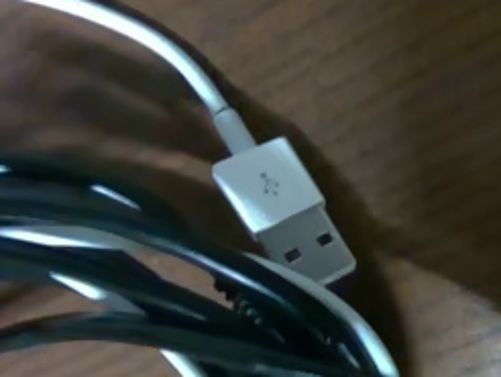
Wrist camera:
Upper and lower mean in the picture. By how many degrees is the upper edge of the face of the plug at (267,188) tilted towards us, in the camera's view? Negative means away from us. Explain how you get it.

Normal (right, down, forward): (-0.16, -0.25, -0.95)
Result: -15

